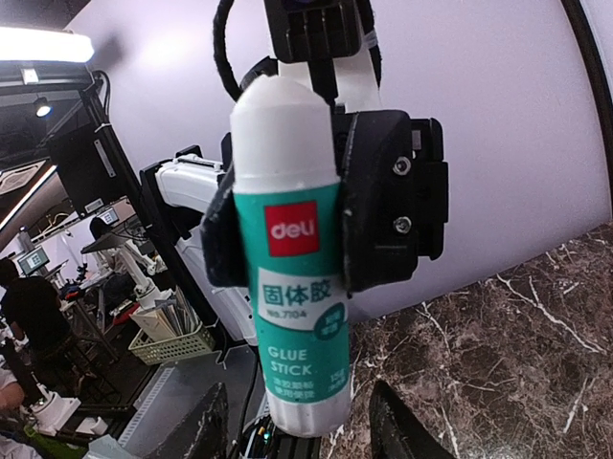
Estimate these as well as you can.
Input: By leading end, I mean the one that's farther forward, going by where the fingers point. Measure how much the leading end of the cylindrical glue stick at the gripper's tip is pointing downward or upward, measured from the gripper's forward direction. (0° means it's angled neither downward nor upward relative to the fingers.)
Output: 75 deg upward
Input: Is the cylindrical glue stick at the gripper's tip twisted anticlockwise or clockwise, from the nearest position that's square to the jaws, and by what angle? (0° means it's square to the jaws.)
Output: 6 deg anticlockwise
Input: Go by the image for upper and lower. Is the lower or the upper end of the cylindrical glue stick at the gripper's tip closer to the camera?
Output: the upper end
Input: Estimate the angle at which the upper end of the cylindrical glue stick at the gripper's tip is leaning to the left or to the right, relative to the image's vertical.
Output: 7 deg to the left
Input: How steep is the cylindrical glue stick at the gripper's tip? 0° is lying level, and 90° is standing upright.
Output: 70 deg
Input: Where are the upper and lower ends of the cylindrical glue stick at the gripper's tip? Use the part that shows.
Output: 274,75 and 316,436
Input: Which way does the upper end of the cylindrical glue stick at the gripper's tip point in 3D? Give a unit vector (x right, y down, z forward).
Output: (-0.10, -0.98, -0.19)
